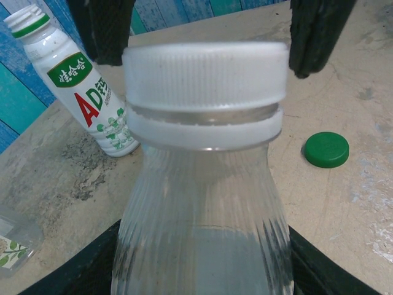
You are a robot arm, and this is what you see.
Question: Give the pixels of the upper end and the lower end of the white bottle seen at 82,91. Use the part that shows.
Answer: 18,11 and 130,152

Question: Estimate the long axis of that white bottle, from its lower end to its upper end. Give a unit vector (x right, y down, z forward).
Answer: x=-0.36, y=-0.68, z=-0.63

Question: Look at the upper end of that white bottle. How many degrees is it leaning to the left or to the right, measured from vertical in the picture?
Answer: 39 degrees to the left

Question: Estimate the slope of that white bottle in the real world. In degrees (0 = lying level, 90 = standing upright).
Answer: 86 degrees

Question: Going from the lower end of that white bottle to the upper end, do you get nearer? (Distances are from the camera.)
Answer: yes

